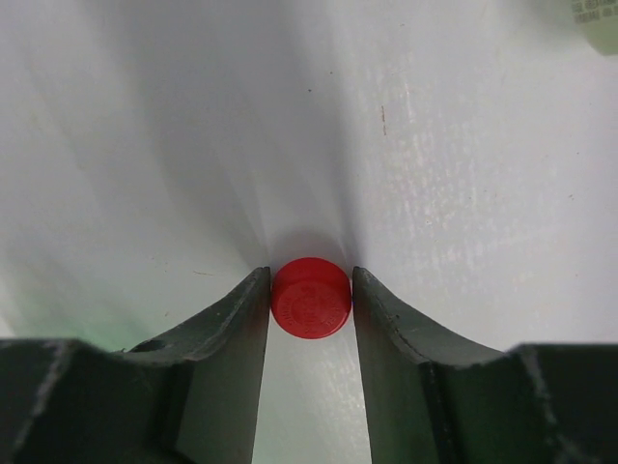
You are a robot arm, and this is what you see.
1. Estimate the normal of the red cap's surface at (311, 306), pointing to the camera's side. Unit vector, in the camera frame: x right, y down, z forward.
[-0.02, 0.38, -0.93]
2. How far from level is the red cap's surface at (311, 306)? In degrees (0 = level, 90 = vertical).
1 deg
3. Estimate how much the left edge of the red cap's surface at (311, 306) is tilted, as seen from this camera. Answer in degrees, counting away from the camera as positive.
1
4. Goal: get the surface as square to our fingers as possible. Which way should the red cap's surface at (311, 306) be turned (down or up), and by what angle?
turn it down by 28 deg
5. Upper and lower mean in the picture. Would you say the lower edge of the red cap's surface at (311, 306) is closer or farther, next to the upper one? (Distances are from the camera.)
farther
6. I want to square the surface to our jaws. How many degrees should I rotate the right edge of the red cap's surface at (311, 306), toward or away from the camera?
0 deg
